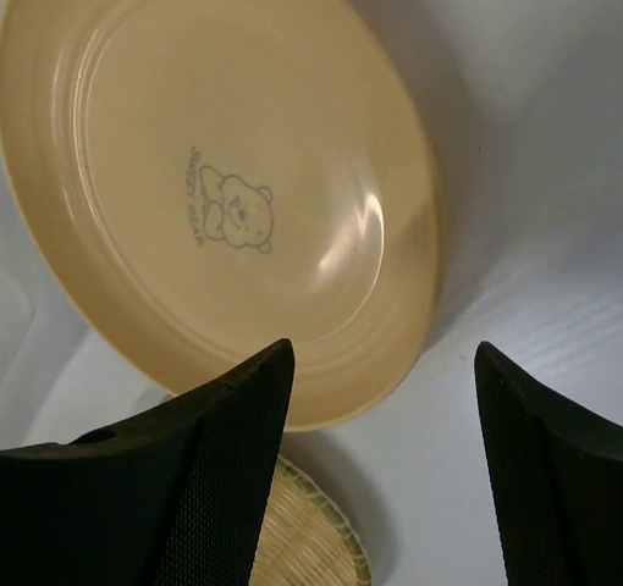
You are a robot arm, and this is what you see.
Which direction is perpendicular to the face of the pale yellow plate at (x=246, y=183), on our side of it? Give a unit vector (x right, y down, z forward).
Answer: x=-0.50, y=0.43, z=-0.75
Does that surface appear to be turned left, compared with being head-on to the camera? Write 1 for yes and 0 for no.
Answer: 1
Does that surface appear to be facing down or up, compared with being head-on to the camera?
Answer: down
